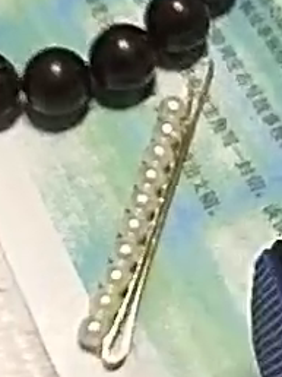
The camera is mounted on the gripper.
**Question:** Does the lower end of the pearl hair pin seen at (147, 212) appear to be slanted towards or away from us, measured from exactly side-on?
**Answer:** towards

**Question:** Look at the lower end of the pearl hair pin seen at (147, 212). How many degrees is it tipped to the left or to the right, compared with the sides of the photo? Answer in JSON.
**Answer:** {"direction": "left", "degrees": 18}

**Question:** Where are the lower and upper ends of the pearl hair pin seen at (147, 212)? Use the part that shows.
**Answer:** (94, 364) and (196, 58)

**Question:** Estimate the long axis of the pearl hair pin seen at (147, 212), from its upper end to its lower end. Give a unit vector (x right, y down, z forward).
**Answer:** x=-0.29, y=0.85, z=-0.44

